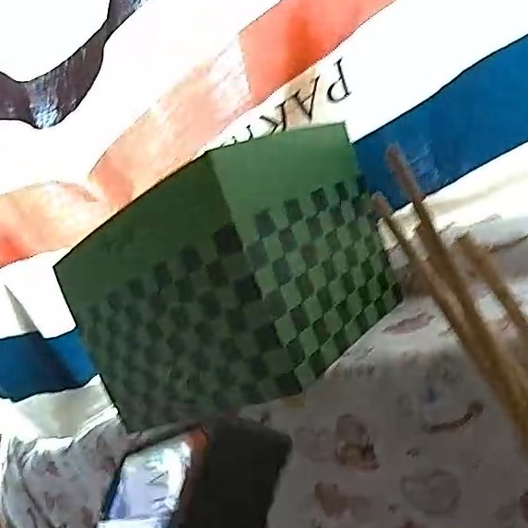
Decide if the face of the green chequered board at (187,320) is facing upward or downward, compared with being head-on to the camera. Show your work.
Normal (right, down, forward): x=-0.57, y=0.30, z=-0.76
Result: downward

